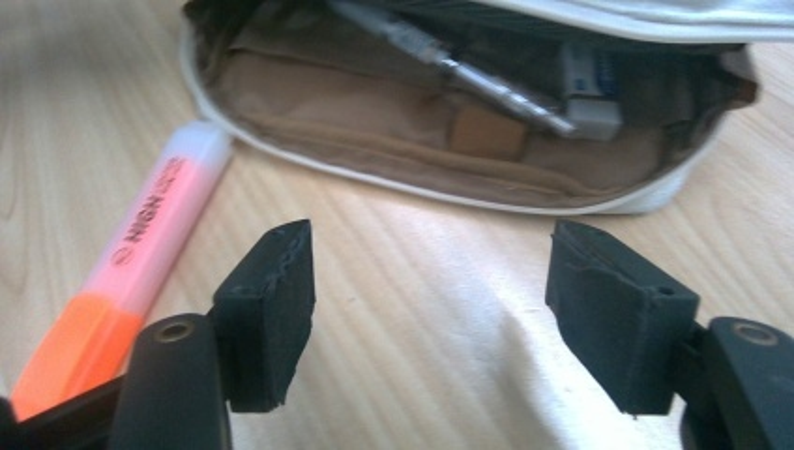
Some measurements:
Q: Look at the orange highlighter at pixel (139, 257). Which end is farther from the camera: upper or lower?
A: the upper end
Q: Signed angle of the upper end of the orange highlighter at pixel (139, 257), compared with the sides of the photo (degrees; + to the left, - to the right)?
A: -30
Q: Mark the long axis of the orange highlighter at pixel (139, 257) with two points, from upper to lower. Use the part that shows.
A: (215, 126) and (42, 423)
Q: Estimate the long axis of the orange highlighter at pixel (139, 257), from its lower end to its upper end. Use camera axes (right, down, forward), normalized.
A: [0.27, -0.87, 0.40]
